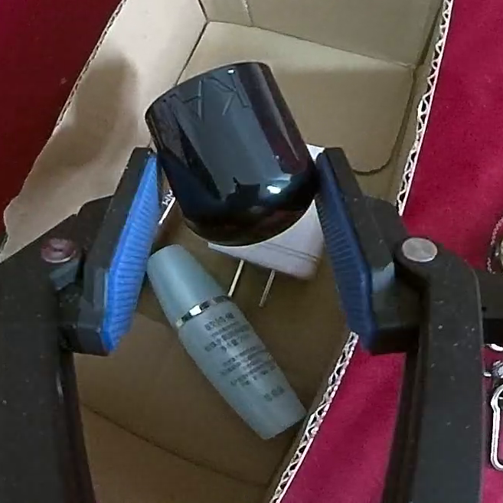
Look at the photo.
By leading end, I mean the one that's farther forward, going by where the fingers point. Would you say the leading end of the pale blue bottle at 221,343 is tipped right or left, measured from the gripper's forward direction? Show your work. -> Ends: upper 160,249; lower 287,430
Axis, lower to upper (right, down, forward): (-0.56, -0.78, 0.30)
Fingers: (-0.02, -0.65, 0.76)
Result: Left.
